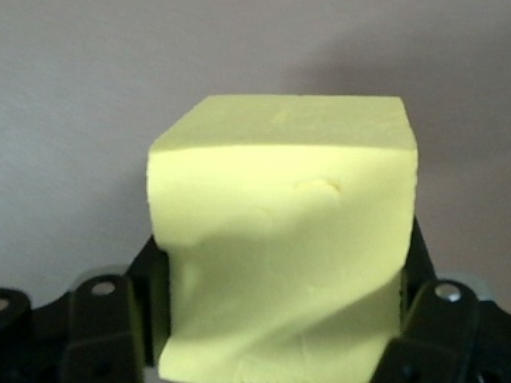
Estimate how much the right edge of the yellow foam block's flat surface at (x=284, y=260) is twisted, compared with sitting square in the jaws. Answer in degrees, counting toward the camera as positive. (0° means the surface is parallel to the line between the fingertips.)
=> 4
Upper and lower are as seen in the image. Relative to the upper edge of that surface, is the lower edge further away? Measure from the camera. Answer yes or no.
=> yes
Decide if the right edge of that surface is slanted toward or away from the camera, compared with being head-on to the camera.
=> toward
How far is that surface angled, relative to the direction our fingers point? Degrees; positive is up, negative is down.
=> -4
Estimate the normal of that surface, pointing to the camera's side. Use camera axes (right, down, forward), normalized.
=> [-0.18, 0.40, -0.90]
